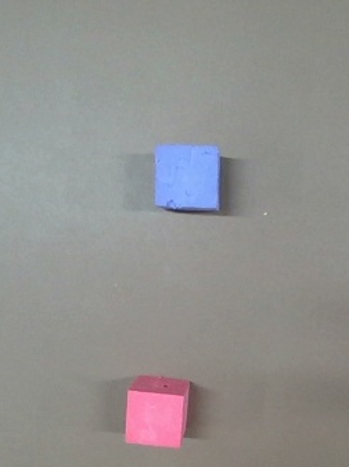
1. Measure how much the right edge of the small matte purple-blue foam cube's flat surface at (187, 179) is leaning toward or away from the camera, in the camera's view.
toward the camera by 1°
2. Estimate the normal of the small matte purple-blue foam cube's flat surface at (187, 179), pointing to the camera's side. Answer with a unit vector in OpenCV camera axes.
(-0.04, -0.06, -1.00)
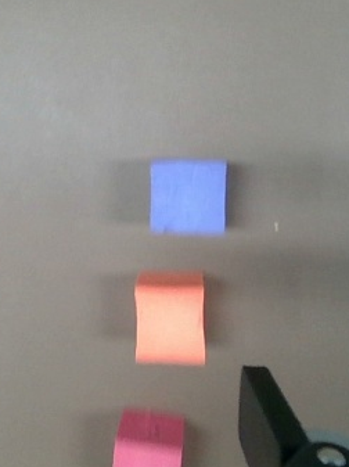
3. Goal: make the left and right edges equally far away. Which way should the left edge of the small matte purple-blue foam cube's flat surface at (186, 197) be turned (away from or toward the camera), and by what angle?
turn it away from the camera by 4°
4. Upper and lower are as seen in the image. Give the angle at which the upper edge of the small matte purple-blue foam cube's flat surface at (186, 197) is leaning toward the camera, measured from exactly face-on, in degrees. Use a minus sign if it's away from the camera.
2
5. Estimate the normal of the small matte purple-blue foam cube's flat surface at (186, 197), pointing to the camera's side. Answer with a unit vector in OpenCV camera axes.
(0.05, 0.11, -0.99)
